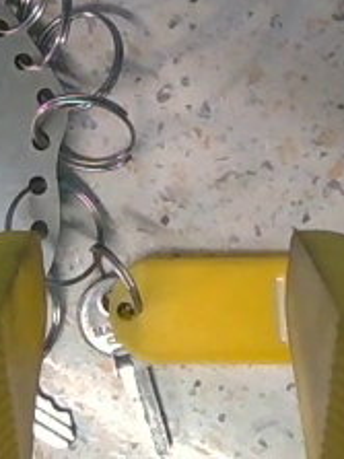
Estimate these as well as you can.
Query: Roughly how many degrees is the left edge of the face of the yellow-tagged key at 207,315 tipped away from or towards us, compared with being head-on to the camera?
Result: 5° away.
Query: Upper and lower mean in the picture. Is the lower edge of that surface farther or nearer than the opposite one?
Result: Farther.
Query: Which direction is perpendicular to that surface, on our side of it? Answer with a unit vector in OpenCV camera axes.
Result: (-0.13, 0.21, -0.97)
